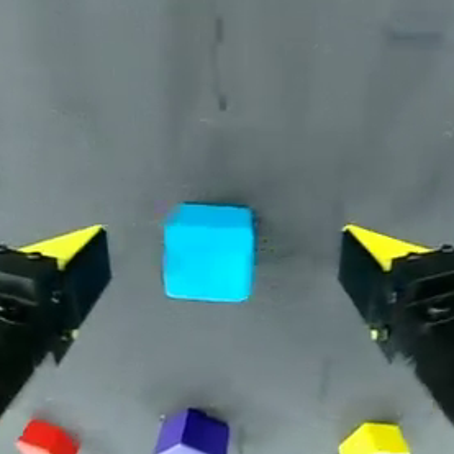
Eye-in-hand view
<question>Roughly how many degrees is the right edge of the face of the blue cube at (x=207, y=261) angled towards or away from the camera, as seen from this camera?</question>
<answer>7 degrees towards the camera</answer>
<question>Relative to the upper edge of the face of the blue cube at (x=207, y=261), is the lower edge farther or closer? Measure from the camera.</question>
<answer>farther</answer>
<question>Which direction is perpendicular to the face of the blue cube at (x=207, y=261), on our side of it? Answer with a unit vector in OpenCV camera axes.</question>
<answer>[-0.06, 0.33, -0.94]</answer>
